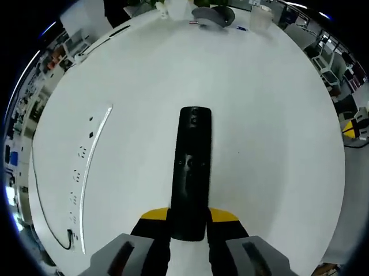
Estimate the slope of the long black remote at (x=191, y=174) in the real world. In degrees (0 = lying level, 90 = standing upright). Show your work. Ends: upper (x=196, y=106); lower (x=185, y=240)
Axis, lower to upper (right, down, forward): (0.10, -0.96, 0.26)
Up: (-0.08, -0.33, -0.94)
Result: 4 degrees
